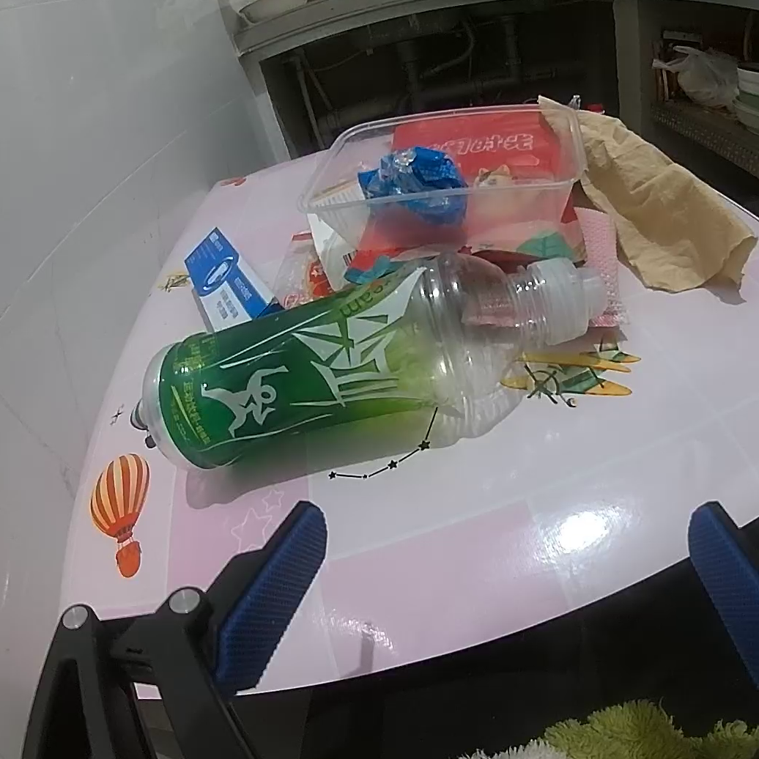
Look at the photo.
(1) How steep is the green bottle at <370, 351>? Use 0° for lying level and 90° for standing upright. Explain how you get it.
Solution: Ends: right <604, 287>; left <144, 428>
Axis, left to right (right, down, forward): x=0.96, y=-0.29, z=-0.08
Up: x=-0.31, y=-0.67, z=-0.68
Result: 3 degrees
